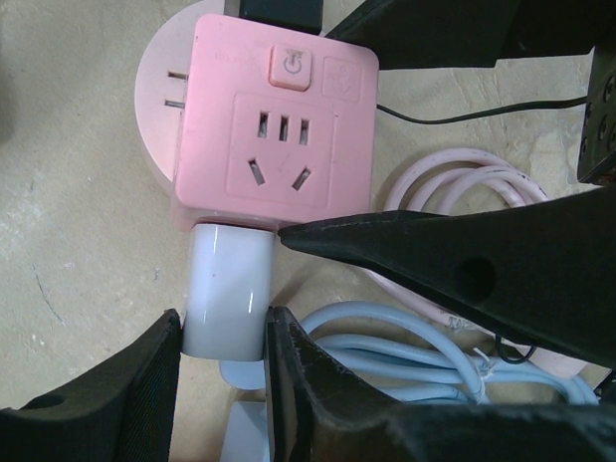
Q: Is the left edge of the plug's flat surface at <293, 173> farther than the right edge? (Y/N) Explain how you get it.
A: Normal (right, down, forward): x=0.30, y=-0.11, z=-0.95
Result: N
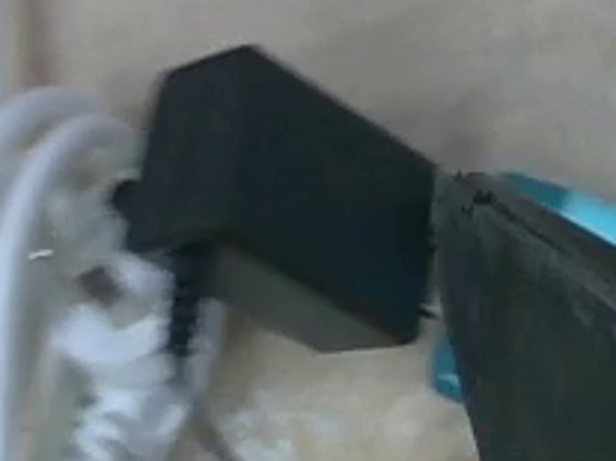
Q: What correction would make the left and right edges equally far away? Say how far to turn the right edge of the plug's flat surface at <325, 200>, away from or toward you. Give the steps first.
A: Normal (right, down, forward): x=0.72, y=-0.20, z=-0.67
Result: turn it toward me by 48°
